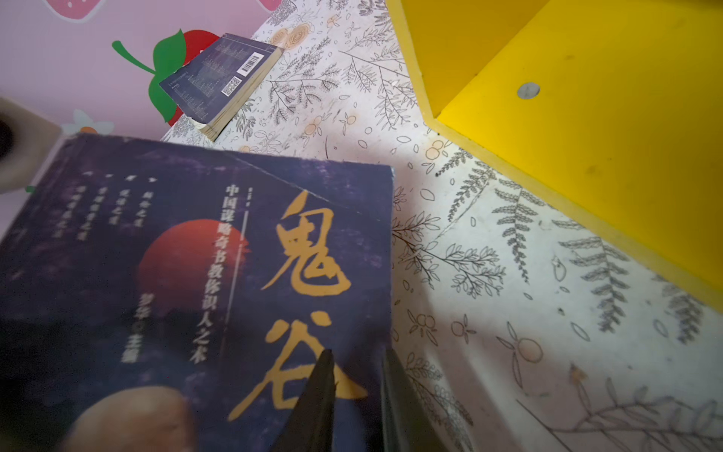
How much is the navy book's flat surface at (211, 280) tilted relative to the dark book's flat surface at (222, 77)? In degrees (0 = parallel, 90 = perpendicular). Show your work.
Normal (right, down, forward): (0.12, -0.33, -0.93)
Other normal: (-0.37, -0.41, -0.83)
Result: 30°
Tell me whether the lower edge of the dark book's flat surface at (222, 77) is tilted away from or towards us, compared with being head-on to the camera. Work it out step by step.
Normal (right, down, forward): (-0.37, -0.41, -0.83)
Result: towards
